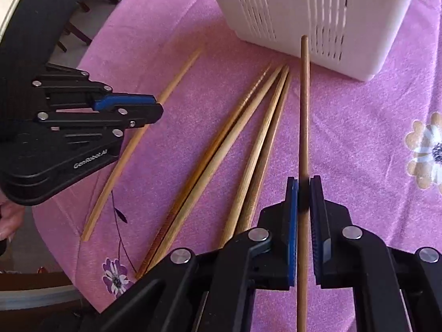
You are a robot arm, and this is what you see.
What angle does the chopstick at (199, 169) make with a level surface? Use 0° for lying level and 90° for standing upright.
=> 0°
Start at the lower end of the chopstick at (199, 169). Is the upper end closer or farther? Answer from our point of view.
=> closer
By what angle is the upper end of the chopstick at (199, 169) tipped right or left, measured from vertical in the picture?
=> 32° right
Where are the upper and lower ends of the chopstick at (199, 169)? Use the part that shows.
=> (270, 65) and (138, 278)
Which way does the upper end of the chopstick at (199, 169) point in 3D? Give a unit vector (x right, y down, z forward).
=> [0.55, -0.83, -0.09]
